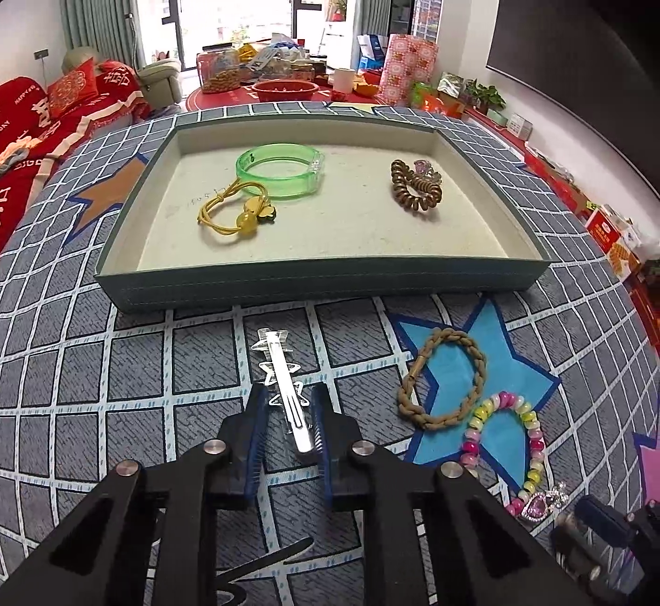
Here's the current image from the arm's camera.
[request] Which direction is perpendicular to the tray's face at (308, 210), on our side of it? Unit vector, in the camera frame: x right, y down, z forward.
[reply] x=0.12, y=-0.56, z=-0.82
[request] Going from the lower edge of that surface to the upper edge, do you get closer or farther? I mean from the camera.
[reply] Farther
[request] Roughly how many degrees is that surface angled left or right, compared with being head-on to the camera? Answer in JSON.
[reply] {"direction": "right", "degrees": 5}
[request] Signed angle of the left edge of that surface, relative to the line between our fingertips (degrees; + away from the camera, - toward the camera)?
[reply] 0
